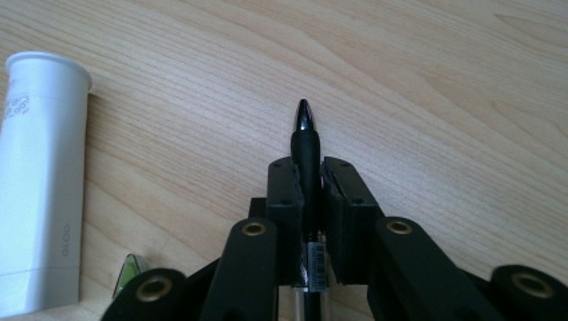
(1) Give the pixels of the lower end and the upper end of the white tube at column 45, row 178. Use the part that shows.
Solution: column 40, row 309 and column 49, row 53
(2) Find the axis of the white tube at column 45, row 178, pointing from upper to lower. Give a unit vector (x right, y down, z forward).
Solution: x=0.20, y=0.94, z=-0.28
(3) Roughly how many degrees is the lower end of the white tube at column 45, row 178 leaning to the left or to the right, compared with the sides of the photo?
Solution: Left by 2 degrees.
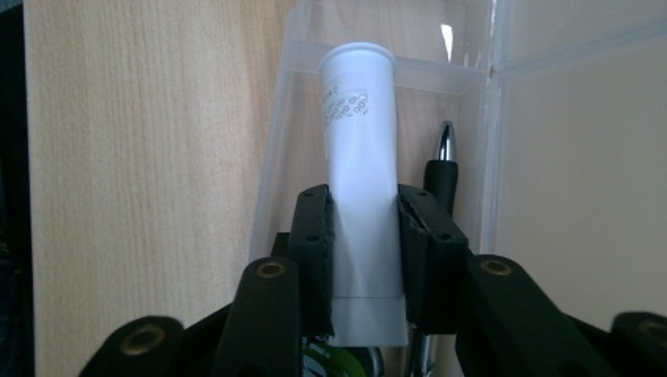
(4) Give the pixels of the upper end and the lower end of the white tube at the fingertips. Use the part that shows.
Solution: column 359, row 42 and column 370, row 346
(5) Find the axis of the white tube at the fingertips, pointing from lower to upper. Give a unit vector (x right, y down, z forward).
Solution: x=-0.01, y=-0.98, z=0.20
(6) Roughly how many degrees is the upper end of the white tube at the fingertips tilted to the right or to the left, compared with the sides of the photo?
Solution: Left by 2 degrees.
